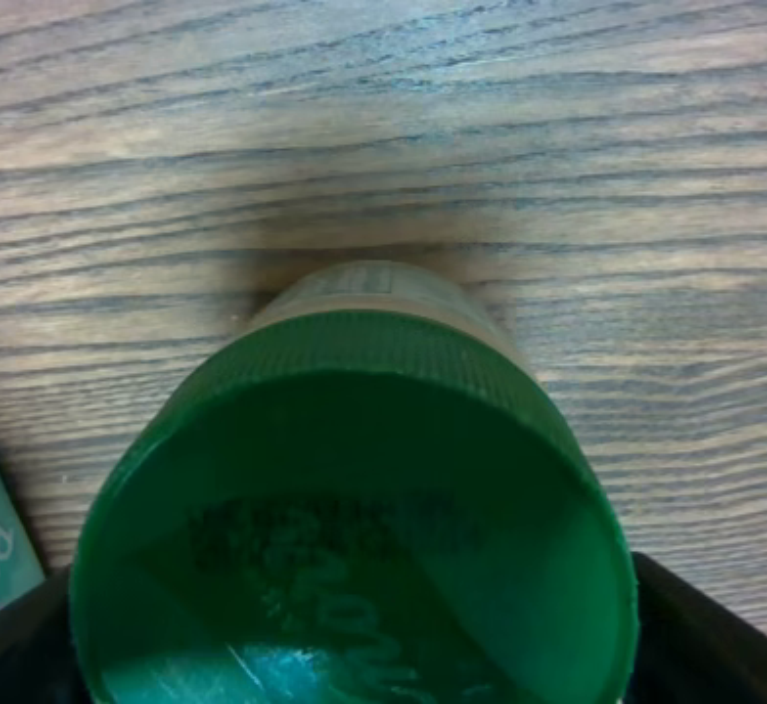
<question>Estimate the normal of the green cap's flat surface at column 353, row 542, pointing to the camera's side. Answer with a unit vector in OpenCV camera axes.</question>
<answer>x=0.02, y=0.22, z=-0.98</answer>
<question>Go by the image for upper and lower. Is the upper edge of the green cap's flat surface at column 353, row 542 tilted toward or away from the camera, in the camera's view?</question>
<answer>Toward the camera.</answer>
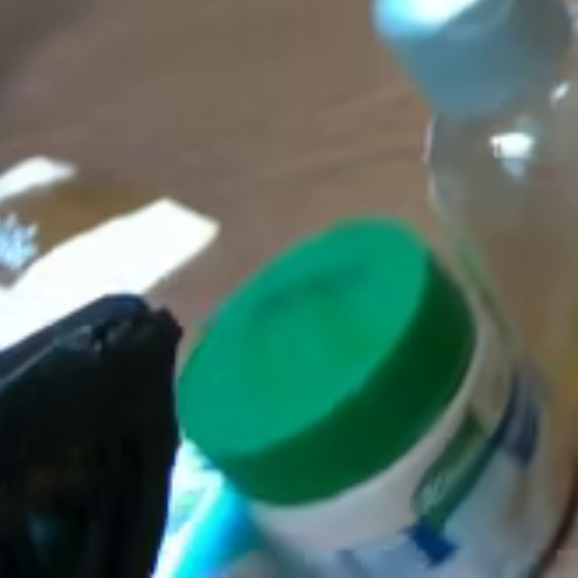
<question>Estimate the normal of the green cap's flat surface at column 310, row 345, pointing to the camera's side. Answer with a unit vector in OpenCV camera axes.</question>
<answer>x=-0.54, y=-0.65, z=-0.53</answer>
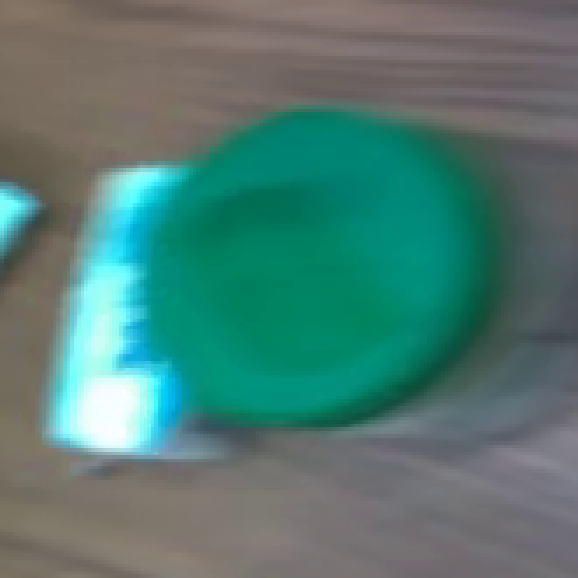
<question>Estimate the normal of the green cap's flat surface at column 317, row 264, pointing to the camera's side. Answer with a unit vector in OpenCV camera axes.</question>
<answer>x=-0.41, y=-0.12, z=-0.90</answer>
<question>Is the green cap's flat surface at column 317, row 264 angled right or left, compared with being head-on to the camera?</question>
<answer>Left.</answer>
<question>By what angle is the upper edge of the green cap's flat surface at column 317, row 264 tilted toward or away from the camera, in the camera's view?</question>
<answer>Away from the camera by 9 deg.</answer>
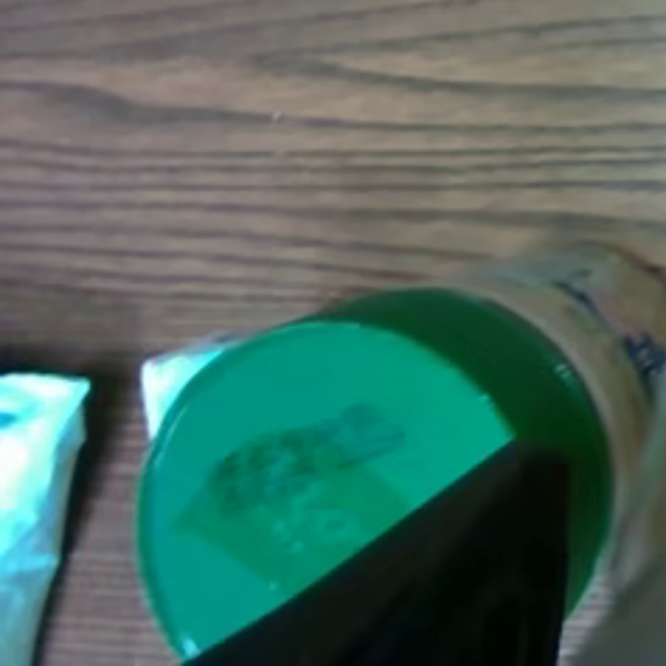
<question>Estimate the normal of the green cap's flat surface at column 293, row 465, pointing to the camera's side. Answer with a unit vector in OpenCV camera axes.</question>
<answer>x=-0.59, y=0.21, z=-0.78</answer>
